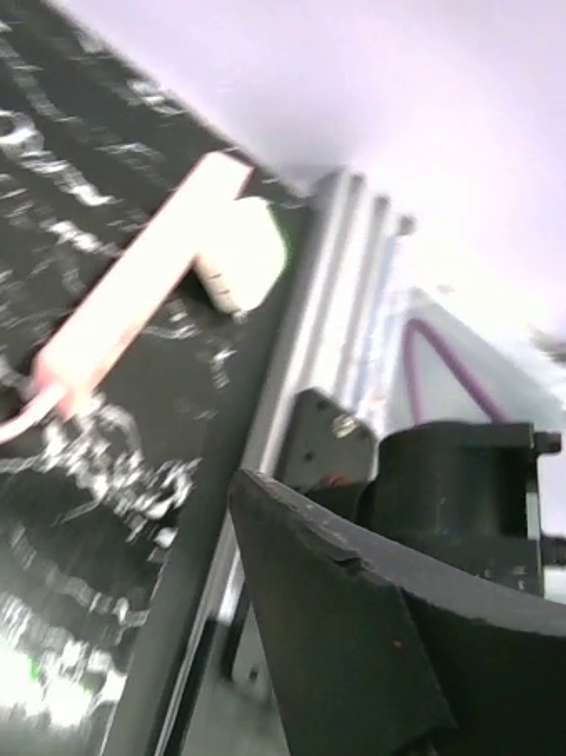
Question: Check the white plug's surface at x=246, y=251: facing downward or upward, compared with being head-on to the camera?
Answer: up

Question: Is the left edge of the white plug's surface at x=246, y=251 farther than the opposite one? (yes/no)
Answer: no

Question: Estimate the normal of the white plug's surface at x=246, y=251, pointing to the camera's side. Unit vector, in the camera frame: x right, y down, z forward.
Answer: [0.81, -0.07, -0.58]

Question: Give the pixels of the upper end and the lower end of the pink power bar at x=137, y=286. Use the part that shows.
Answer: x=231, y=153 and x=51, y=407

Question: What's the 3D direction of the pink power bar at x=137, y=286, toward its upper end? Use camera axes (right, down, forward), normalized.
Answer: [0.32, -0.70, 0.64]

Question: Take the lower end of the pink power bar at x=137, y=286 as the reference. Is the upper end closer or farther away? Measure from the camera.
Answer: farther away

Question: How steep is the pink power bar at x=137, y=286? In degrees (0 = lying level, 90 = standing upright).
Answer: 1°

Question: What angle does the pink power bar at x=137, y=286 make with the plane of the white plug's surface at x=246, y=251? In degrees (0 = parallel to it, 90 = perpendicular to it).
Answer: 4°

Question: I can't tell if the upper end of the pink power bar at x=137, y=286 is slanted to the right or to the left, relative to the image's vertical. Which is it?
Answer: right

